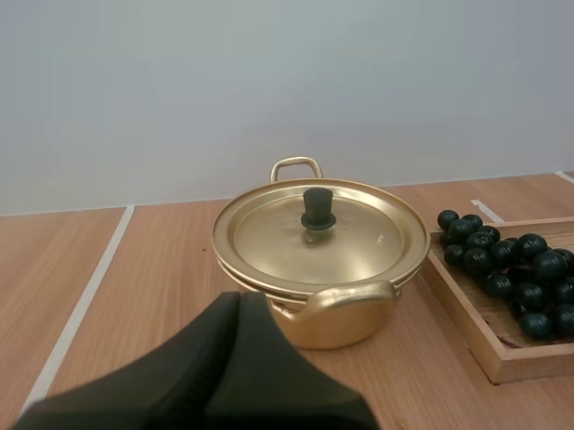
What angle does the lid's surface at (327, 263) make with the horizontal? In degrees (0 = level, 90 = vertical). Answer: 2 degrees
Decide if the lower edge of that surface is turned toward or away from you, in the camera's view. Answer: toward
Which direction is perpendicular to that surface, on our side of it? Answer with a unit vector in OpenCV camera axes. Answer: x=-0.02, y=-0.85, z=-0.53
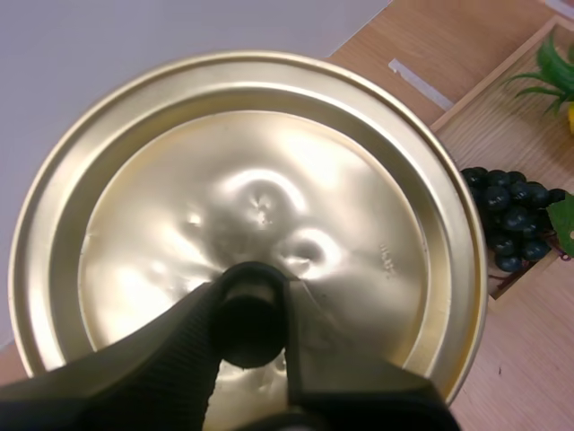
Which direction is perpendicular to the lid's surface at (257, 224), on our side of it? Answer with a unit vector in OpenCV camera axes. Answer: x=0.03, y=-0.07, z=-1.00
